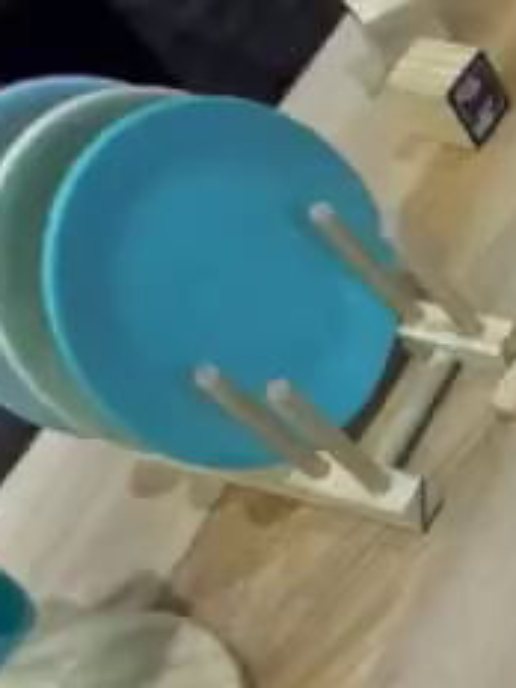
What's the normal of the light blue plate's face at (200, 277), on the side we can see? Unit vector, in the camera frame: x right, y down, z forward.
(0.60, 0.10, -0.80)
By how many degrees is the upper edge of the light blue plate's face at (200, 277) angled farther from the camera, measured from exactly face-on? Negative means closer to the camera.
-5
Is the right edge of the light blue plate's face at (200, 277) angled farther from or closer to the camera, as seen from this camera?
farther
